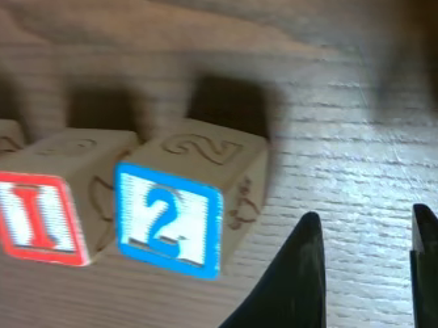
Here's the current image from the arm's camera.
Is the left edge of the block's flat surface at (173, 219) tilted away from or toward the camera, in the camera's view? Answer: Away from the camera.
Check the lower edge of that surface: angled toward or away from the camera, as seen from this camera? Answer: Away from the camera.
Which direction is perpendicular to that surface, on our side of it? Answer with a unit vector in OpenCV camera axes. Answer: (-0.47, 0.43, -0.77)
